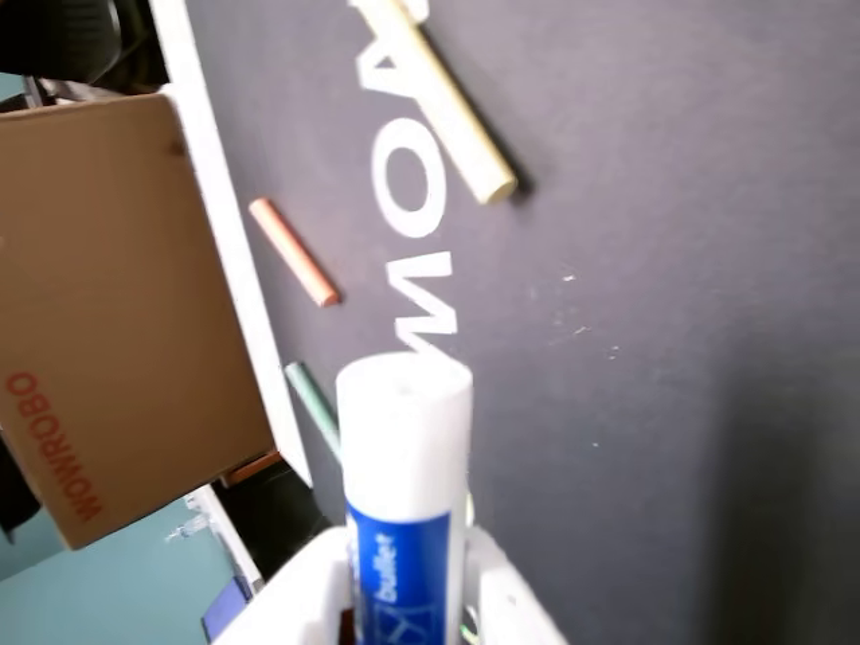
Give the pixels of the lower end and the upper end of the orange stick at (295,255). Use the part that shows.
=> (331,305) and (255,200)
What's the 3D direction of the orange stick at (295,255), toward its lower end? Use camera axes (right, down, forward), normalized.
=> [0.58, 0.70, -0.41]
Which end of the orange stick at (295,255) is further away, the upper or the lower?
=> The upper end.
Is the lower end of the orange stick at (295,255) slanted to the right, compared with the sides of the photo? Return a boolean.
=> True
